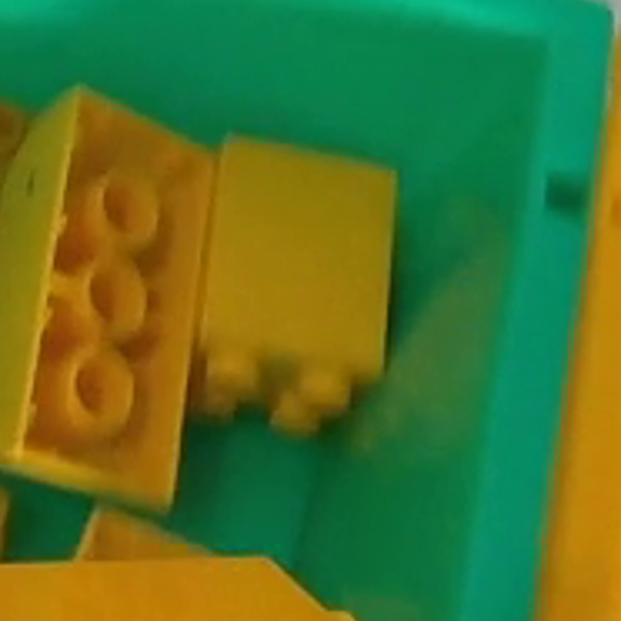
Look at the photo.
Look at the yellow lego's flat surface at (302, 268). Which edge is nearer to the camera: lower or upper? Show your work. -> Normal (right, down, forward): x=0.27, y=-0.43, z=-0.86
Result: lower
